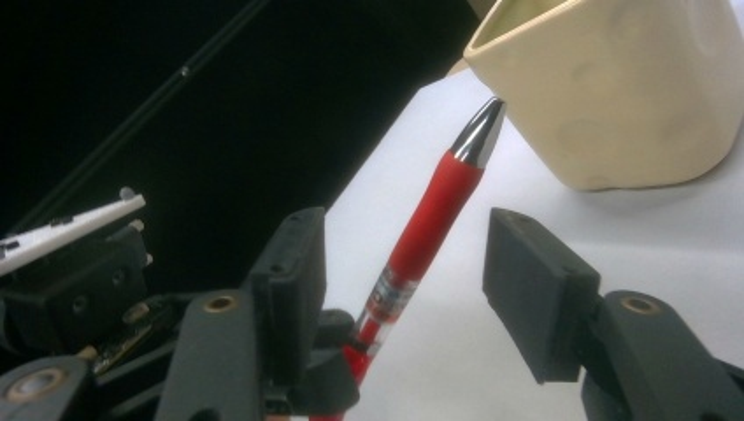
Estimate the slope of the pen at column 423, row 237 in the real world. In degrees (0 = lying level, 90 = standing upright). 18°
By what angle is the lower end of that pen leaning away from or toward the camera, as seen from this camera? away by 13°
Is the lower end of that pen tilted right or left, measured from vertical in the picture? left
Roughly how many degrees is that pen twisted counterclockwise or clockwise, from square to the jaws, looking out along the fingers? clockwise by 27°
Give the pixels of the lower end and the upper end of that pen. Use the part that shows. column 346, row 374 and column 499, row 100
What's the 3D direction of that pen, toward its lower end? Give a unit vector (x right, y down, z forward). [-0.45, 0.87, 0.20]
